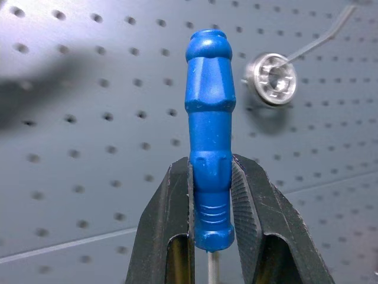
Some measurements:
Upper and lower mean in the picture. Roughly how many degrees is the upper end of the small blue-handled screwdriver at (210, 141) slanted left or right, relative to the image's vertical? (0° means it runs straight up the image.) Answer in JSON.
{"direction": "left", "degrees": 1}

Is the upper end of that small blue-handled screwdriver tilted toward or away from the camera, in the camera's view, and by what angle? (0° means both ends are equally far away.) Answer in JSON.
{"direction": "none", "degrees": 0}

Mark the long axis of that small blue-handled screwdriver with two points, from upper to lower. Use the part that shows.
(208, 29) and (211, 252)

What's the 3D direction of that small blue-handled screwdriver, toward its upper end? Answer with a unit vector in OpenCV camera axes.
x=-0.01, y=-1.00, z=0.00

